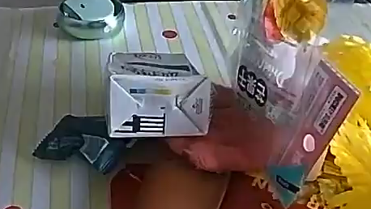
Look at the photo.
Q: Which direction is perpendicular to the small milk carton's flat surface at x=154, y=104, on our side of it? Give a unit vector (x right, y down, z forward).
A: (0.17, 0.20, -0.97)
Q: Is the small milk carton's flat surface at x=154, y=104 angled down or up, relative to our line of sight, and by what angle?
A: Down by 11°
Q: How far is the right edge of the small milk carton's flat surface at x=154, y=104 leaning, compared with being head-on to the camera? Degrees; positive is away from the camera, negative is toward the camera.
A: 7
